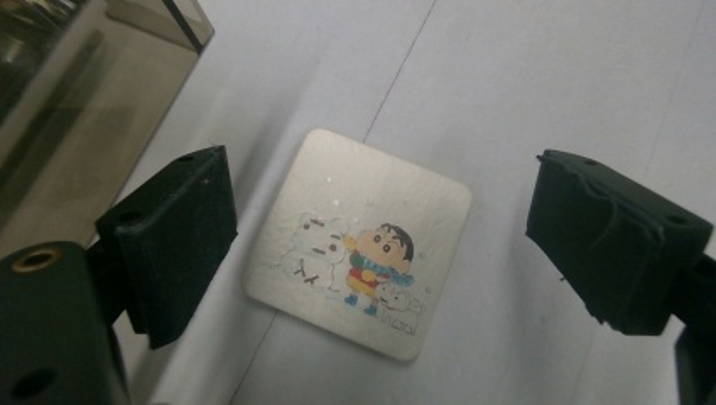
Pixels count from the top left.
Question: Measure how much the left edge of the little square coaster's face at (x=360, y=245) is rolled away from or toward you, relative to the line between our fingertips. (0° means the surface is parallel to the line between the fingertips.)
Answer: 1 deg toward me

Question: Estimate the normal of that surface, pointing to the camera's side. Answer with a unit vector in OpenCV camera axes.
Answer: x=0.02, y=-0.21, z=-0.98

